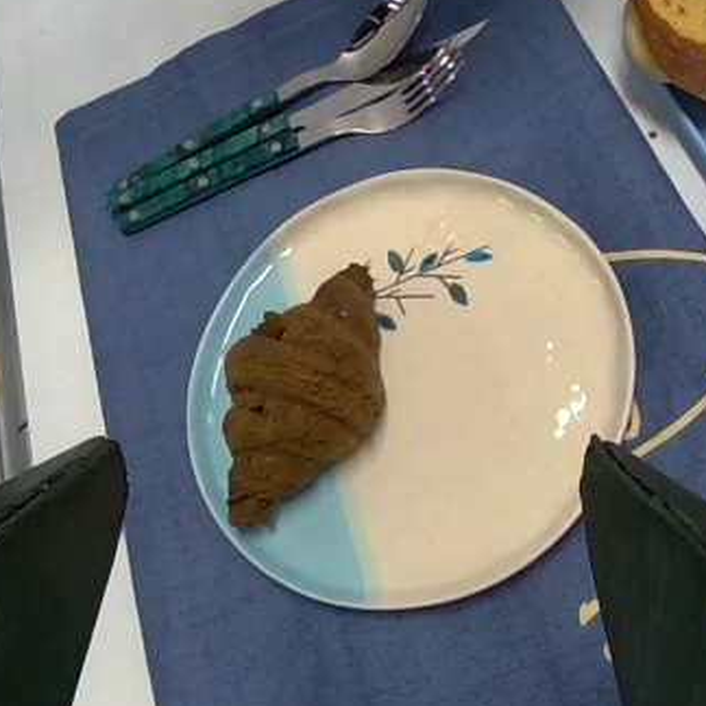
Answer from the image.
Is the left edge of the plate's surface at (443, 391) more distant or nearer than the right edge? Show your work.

Normal (right, down, forward): x=-0.36, y=-0.38, z=-0.85
Result: more distant

